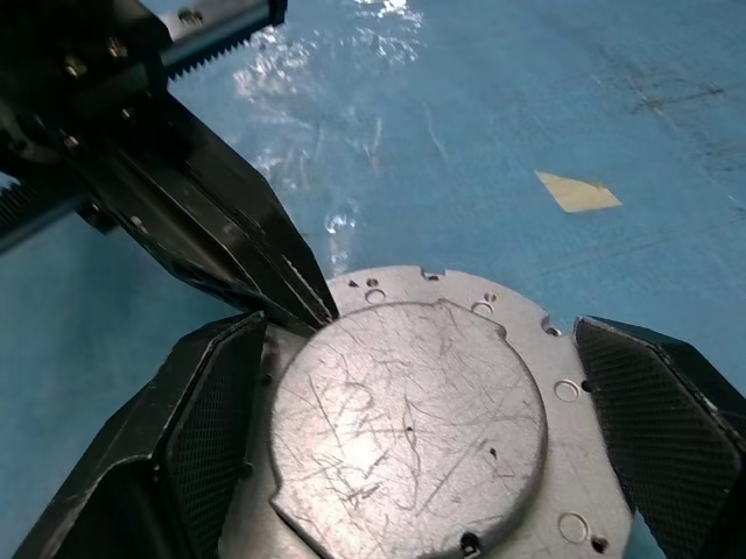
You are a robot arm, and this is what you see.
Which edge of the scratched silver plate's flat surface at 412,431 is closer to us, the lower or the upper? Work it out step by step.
Normal (right, down, forward): x=-0.05, y=-0.64, z=-0.77
Result: The lower edge
